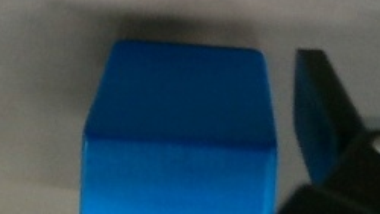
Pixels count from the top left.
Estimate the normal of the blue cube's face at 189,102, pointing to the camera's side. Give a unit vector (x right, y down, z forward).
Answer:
(0.05, -0.83, -0.55)
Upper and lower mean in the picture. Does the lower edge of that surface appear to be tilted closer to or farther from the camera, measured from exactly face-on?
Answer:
closer
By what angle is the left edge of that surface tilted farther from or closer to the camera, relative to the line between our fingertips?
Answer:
closer by 3 deg
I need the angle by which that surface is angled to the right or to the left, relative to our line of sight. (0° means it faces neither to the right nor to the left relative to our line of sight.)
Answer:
right by 6 deg
